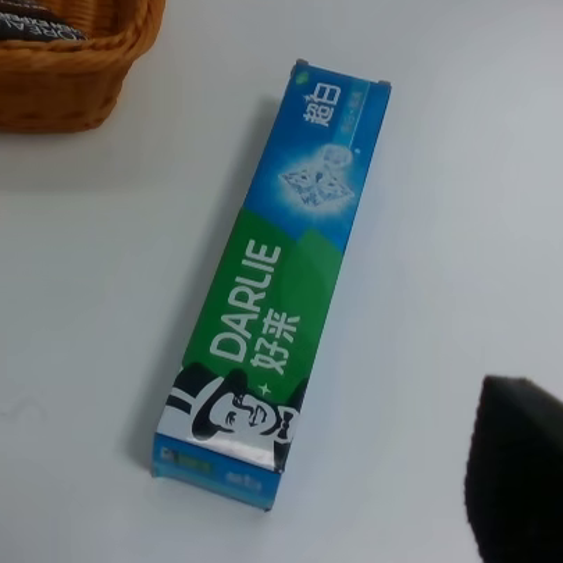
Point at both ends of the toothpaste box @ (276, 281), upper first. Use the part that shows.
(349, 73) and (203, 492)

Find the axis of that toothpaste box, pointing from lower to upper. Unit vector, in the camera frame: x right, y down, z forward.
(0.27, -0.79, 0.54)

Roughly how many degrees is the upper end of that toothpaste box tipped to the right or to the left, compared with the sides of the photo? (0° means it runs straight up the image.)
Right by 19°

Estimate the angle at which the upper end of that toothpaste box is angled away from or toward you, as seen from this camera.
Away by 35°

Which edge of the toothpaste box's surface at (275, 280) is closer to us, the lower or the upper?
Lower

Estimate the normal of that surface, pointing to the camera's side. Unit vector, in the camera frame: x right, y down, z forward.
(0.09, -0.54, -0.84)

